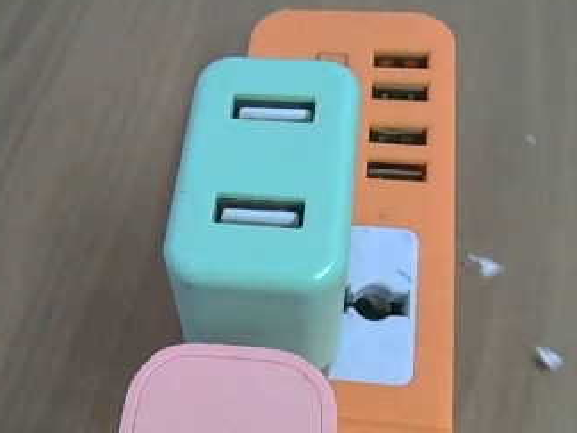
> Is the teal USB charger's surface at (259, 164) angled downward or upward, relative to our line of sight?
up
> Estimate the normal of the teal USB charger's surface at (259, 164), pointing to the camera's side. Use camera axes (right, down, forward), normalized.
x=0.03, y=-0.51, z=-0.86
